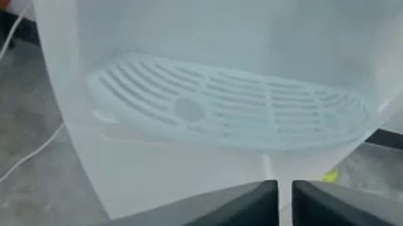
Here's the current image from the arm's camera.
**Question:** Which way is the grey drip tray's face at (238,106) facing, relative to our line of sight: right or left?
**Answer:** Right

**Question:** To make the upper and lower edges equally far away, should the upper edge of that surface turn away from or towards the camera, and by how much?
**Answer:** Turn it 32° towards the camera

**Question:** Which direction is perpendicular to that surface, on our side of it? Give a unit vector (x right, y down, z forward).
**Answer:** x=0.18, y=-0.48, z=-0.86

